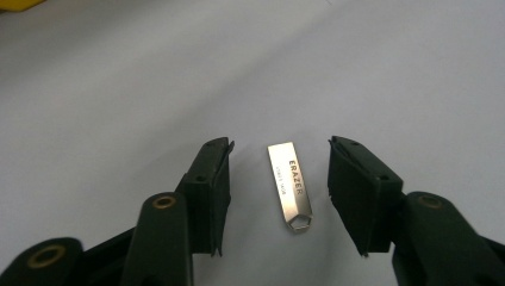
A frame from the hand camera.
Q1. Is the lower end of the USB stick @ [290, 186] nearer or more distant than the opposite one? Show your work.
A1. Ends: lower [302, 231]; upper [279, 143]
Axis, upper to lower (right, down, forward): (0.21, 0.91, -0.35)
Result: nearer

